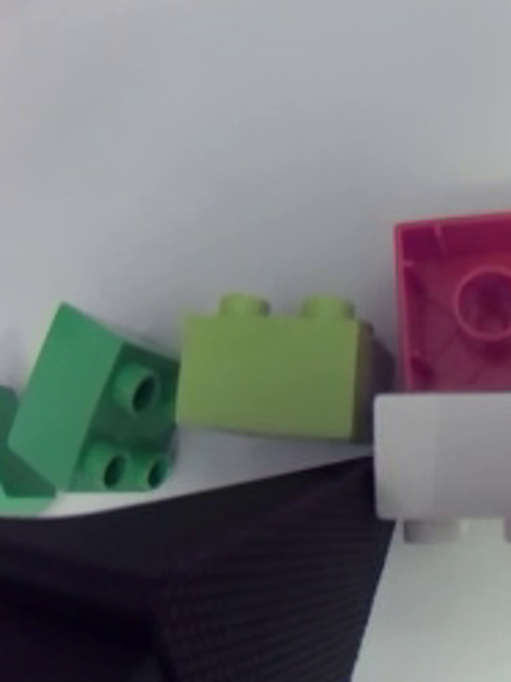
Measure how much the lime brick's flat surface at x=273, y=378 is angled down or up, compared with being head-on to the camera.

up by 8°

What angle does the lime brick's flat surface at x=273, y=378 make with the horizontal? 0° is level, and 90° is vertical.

1°

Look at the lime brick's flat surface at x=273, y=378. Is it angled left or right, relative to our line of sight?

left

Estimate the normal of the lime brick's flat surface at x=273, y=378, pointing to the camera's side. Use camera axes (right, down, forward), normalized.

[-0.40, -0.18, -0.90]

